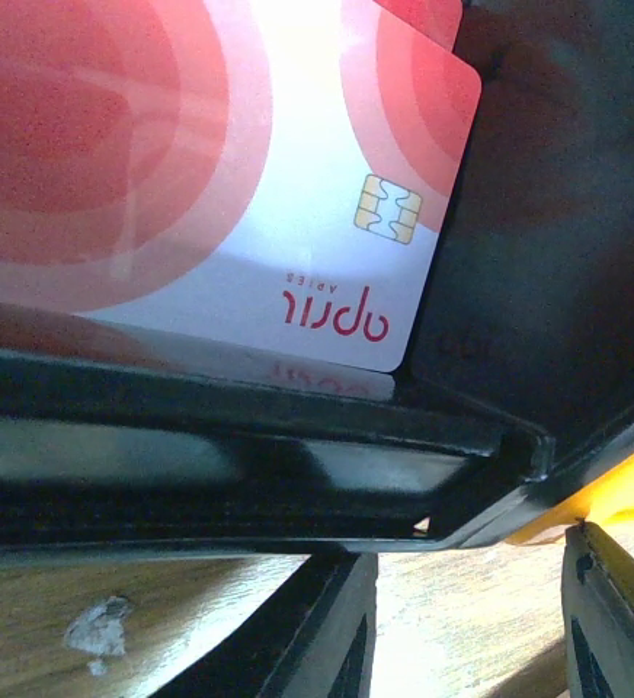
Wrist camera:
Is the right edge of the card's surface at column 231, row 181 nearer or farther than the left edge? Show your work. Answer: Normal (right, down, forward): x=0.37, y=0.17, z=-0.91
Result: farther
